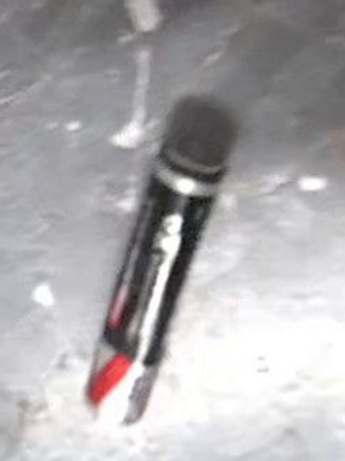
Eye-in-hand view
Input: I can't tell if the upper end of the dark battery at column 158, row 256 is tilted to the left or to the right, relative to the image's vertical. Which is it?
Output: right
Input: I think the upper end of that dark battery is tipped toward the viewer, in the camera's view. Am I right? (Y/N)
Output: Y
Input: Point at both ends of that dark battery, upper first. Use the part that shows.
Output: column 208, row 101 and column 107, row 417
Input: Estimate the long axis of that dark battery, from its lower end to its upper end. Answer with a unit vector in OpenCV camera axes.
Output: (0.30, -0.84, -0.46)
